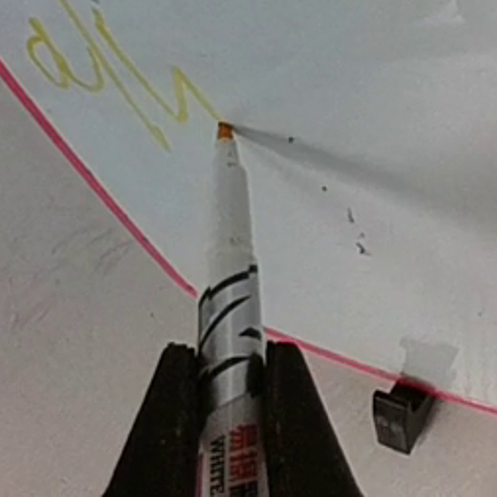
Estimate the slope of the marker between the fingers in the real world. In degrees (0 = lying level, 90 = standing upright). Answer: 20 degrees.
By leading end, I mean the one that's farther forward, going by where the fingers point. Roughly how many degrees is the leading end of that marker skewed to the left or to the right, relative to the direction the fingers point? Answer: 0 degrees.
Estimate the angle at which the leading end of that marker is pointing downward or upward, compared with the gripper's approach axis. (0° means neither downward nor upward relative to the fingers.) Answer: Upward by 2 degrees.
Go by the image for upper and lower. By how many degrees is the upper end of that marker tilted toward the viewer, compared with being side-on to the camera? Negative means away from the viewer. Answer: -41
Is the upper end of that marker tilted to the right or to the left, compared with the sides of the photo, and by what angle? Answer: 0 degrees.
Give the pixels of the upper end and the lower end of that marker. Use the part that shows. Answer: (229, 124) and (229, 496)
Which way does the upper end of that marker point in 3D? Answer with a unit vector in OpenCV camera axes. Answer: (-0.02, -0.73, 0.68)
